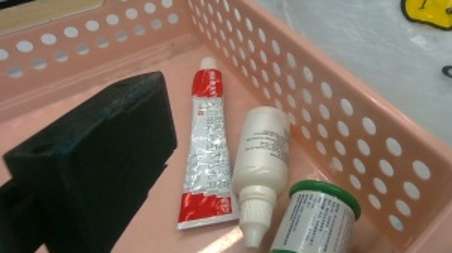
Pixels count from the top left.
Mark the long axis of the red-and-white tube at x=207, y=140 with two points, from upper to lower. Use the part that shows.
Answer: x=207, y=58 and x=207, y=226
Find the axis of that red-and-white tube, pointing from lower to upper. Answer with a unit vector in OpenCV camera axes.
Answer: x=-0.04, y=-0.82, z=0.57
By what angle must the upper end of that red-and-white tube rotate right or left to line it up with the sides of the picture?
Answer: 0 degrees
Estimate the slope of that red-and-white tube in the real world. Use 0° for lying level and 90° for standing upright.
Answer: 5 degrees
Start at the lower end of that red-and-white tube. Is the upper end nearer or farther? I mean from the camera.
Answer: Farther
